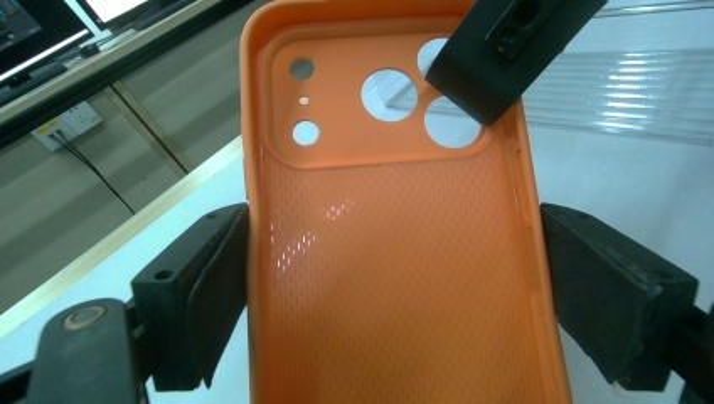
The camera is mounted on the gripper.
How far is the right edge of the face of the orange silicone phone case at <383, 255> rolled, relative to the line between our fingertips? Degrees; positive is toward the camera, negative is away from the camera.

0

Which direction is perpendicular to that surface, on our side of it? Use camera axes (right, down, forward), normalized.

(0.01, -0.20, -0.98)

